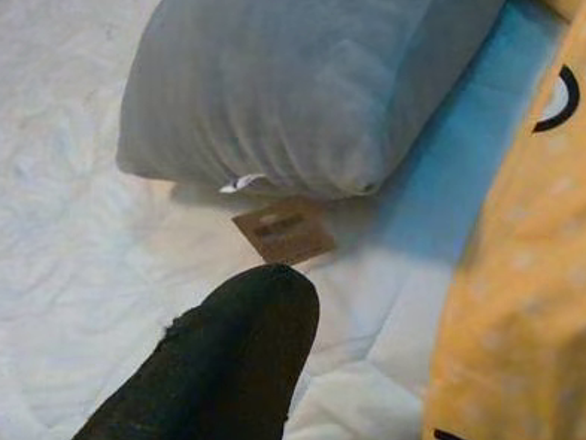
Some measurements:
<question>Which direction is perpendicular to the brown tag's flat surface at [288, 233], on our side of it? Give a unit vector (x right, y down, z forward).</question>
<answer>[-0.06, 0.75, -0.65]</answer>
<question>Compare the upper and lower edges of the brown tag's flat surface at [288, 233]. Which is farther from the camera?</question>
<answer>the lower edge</answer>
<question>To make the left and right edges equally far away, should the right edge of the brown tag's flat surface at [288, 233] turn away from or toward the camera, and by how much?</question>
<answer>turn it 6 degrees away from the camera</answer>
